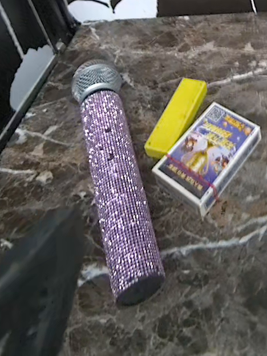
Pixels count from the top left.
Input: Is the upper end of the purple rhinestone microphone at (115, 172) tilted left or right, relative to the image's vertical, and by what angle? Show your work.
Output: Ends: upper (92, 61); lower (141, 301)
Result: left by 12°
